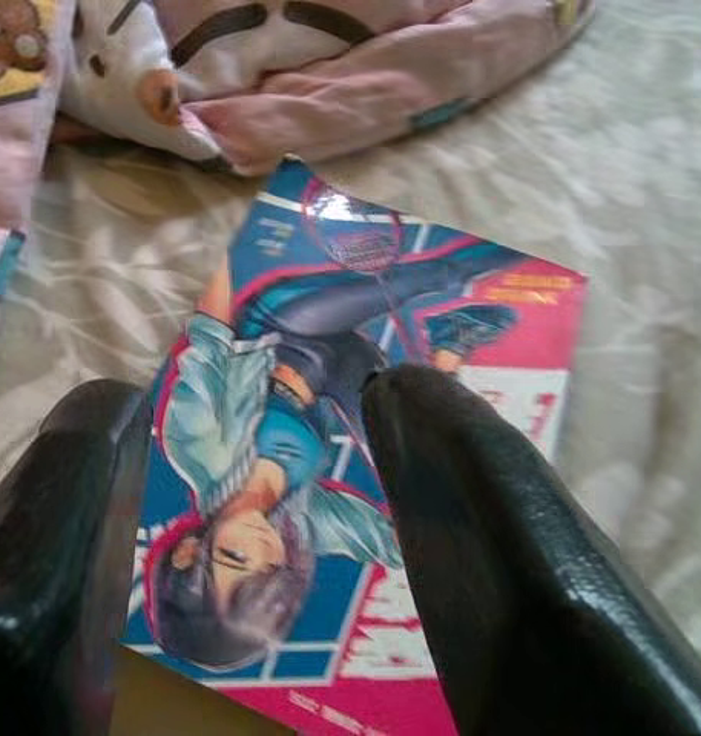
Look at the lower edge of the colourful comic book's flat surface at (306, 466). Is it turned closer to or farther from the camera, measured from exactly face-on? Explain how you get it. Normal (right, down, forward): [0.18, -0.45, -0.88]
Result: Closer to the camera.
